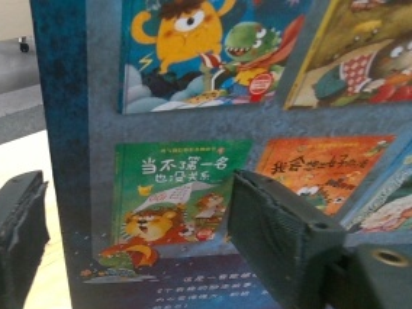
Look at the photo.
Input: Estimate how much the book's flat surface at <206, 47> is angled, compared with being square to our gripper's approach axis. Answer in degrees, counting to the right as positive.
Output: 5
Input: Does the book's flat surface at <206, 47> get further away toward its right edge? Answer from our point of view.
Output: Yes.
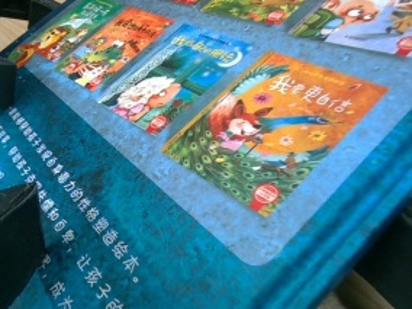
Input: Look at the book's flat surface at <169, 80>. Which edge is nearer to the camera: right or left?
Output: The right edge.
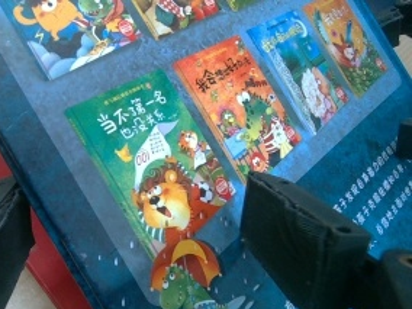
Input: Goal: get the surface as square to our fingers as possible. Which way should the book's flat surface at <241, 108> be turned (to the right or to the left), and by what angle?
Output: Turn it to the left by 23°.
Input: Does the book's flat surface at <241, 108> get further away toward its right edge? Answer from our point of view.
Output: Yes.
